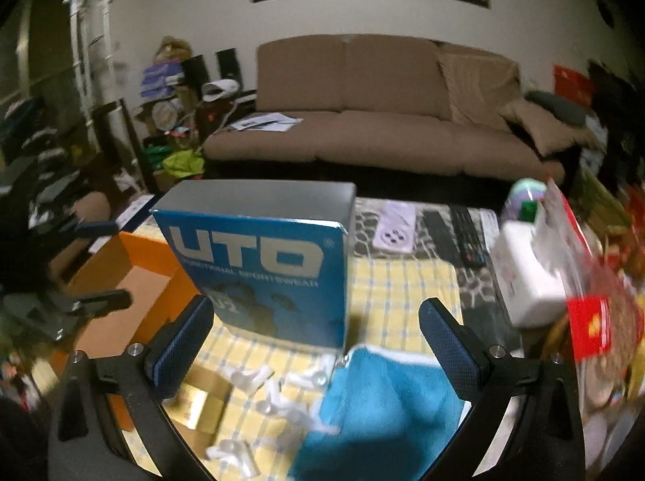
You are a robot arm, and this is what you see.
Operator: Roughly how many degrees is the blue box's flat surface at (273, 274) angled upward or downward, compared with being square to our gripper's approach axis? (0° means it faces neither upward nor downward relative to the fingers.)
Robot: 25 degrees down.
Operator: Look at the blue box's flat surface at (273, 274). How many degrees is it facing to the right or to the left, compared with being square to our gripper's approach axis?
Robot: 14 degrees left.
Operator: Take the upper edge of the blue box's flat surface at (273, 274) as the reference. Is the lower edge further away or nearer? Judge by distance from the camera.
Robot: Further away.
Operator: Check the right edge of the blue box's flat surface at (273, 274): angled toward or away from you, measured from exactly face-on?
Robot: Toward.
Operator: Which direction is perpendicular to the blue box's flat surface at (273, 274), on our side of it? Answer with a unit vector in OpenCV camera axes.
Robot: x=-0.20, y=0.67, z=-0.72
